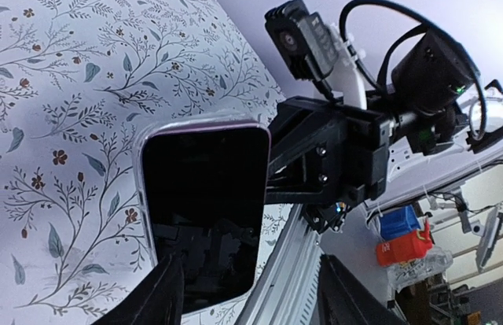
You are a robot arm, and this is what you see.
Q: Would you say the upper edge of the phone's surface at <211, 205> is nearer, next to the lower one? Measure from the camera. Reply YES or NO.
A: YES
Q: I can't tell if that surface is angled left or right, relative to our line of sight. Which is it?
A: right
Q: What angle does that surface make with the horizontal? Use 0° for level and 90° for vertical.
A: 45 deg
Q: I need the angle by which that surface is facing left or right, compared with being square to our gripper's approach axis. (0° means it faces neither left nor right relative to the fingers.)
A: 29 deg right
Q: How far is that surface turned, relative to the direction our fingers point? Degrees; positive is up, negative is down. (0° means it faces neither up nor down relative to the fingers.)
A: 9
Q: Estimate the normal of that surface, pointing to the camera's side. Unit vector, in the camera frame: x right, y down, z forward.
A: x=0.49, y=0.33, z=-0.81
